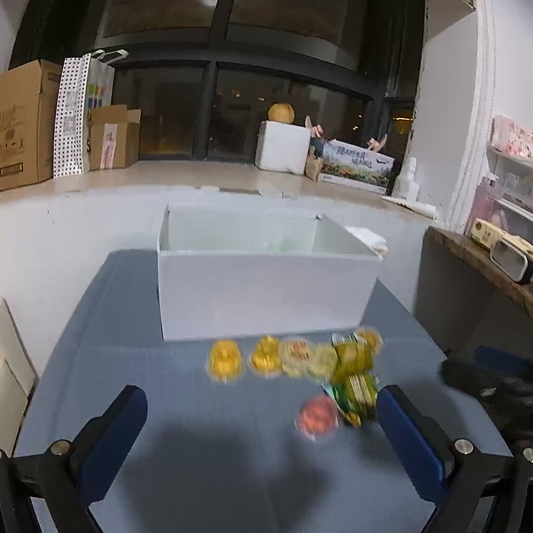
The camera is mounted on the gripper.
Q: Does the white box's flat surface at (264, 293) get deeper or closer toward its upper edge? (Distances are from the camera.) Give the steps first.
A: Normal (right, down, forward): x=0.27, y=0.48, z=-0.84
Result: Closer.
